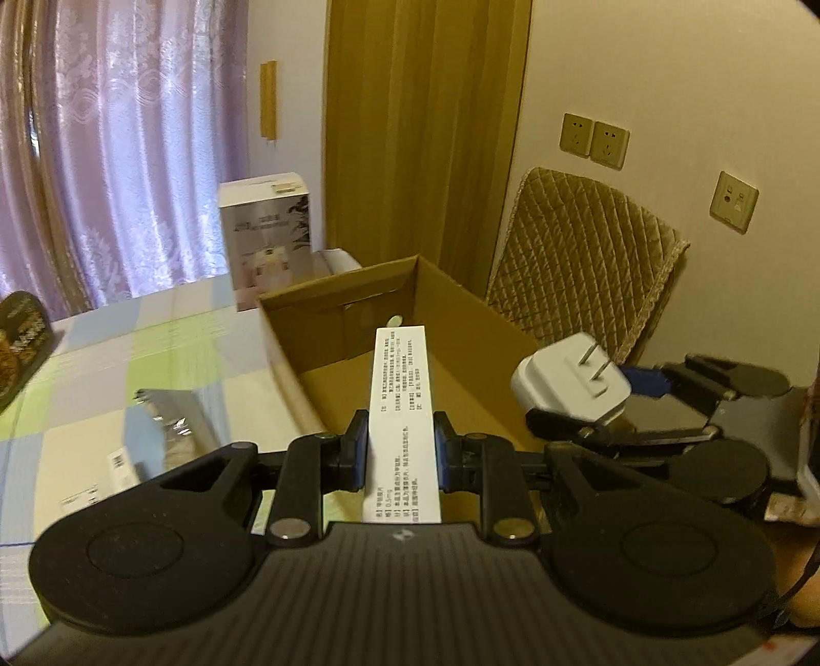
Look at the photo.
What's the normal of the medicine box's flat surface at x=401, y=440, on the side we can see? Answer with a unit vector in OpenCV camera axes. x=-0.07, y=-0.68, z=-0.73
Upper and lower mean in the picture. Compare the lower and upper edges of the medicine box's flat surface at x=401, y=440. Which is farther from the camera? Upper.
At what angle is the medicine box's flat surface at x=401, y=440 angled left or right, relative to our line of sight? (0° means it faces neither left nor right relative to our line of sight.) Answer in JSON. {"direction": "left", "degrees": 6}
